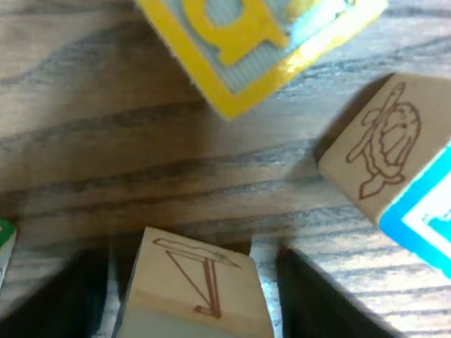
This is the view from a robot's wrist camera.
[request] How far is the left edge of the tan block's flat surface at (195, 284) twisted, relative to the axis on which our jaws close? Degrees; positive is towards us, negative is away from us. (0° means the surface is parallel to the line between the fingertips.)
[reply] 17
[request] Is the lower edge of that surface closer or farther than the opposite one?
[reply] Closer
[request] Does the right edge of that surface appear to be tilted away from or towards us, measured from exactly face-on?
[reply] Away
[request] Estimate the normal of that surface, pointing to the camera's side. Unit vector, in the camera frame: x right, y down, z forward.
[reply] (0.34, -0.89, -0.31)
